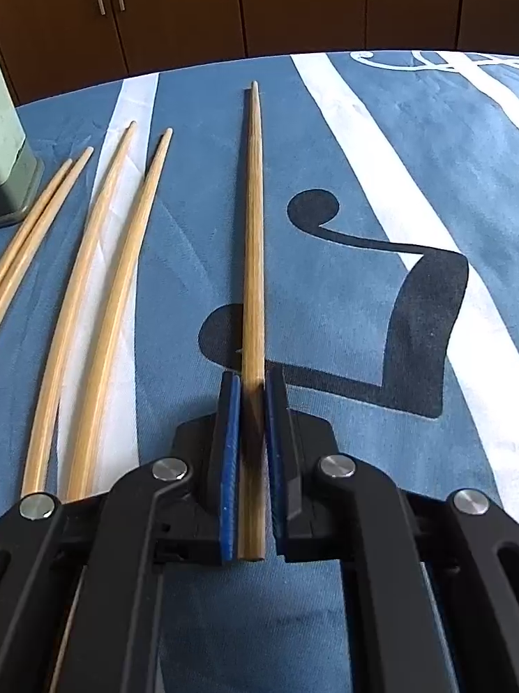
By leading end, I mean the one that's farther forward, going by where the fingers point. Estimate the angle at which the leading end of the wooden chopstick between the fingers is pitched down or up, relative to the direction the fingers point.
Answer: 34° up
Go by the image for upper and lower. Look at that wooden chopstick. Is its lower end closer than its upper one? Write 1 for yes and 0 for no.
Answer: 1
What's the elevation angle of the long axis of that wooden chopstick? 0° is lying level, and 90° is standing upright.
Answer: 0°
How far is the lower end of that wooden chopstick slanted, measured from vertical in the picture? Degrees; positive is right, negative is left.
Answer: 0
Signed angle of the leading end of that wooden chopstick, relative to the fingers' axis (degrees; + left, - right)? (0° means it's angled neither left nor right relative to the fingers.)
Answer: 0
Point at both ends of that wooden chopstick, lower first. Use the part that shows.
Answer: (251, 560) and (255, 81)
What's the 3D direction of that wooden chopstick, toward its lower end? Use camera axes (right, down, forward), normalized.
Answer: (0.00, 0.85, -0.53)
